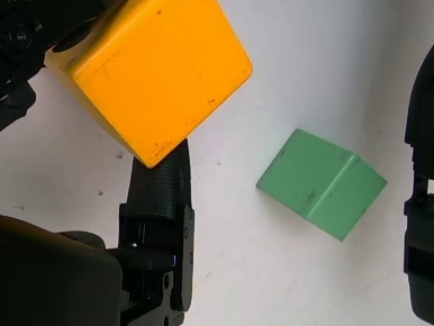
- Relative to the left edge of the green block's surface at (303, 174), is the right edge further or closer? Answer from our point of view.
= Closer.
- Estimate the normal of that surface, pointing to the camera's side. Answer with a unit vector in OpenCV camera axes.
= x=-0.59, y=-0.39, z=-0.70
